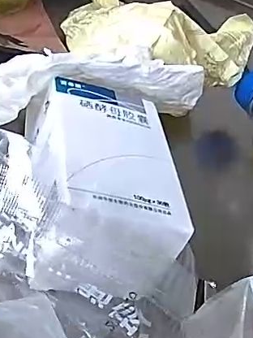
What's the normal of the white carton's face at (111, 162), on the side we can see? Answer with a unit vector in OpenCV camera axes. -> x=0.41, y=-0.68, z=-0.61
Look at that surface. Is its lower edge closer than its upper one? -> Yes
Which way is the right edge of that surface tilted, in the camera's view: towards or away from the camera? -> Away from the camera
